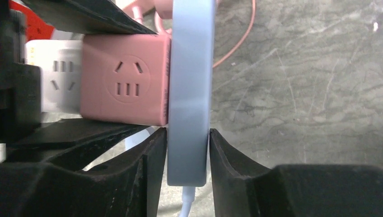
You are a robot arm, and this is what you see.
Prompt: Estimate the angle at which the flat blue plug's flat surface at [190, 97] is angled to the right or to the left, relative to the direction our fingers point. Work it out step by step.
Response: Normal (right, down, forward): (-0.05, 0.09, -0.99)
Fingers: (0.02, -0.77, 0.64)
Result: To the left by 2°.

